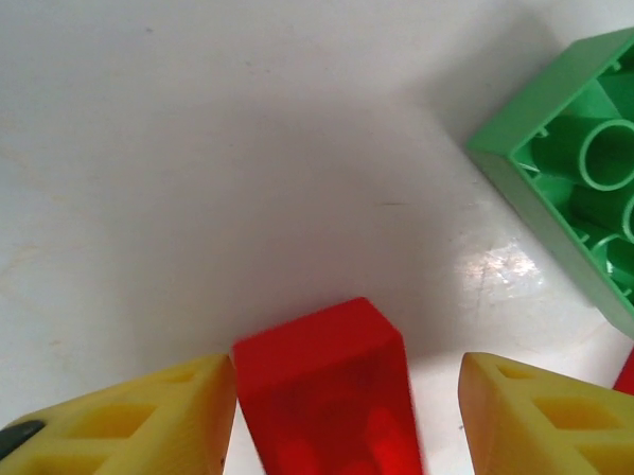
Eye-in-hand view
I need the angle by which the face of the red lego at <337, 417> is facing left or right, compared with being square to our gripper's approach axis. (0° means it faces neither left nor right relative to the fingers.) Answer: 12° right
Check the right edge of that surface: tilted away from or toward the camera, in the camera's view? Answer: away from the camera
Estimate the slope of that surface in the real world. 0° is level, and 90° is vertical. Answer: 5°
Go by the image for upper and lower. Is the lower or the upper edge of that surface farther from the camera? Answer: the lower edge
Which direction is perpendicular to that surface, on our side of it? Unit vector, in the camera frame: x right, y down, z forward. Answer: (0.14, 0.28, -0.95)
